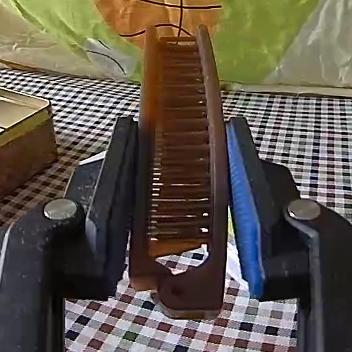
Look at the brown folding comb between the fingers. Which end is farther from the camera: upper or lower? Upper.
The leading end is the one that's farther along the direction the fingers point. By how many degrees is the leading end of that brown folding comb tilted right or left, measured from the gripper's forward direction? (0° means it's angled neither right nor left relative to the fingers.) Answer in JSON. {"direction": "right", "degrees": 3}
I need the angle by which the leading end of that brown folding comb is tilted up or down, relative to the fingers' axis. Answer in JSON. {"direction": "up", "degrees": 27}
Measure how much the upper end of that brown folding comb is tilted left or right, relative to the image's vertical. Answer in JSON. {"direction": "right", "degrees": 2}
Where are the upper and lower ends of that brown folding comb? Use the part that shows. x=187, y=25 and x=174, y=317
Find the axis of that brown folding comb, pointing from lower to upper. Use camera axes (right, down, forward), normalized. [0.04, -0.89, 0.46]
